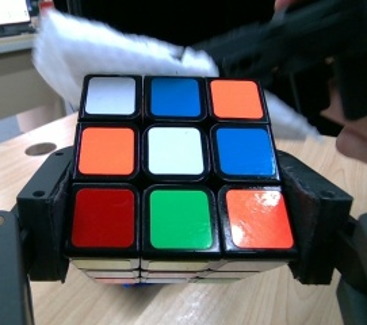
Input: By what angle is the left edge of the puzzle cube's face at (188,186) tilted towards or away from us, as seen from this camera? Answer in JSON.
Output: {"direction": "towards", "degrees": 9}
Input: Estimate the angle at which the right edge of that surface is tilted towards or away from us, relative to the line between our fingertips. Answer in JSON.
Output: {"direction": "none", "degrees": 0}
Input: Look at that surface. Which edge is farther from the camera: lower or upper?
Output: upper
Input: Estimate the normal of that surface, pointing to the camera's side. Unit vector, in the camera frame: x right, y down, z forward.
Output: x=0.13, y=-0.43, z=-0.89
